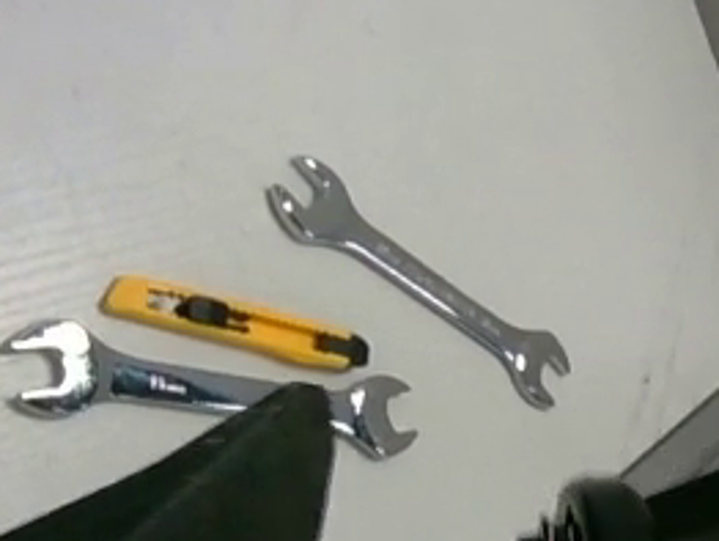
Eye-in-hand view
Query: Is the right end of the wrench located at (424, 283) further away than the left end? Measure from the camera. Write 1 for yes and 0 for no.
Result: 1
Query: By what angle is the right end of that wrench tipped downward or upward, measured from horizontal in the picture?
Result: down by 35°
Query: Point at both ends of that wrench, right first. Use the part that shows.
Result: (567, 385) and (276, 178)
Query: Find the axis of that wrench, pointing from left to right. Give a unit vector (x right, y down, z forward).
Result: [0.72, 0.50, 0.49]
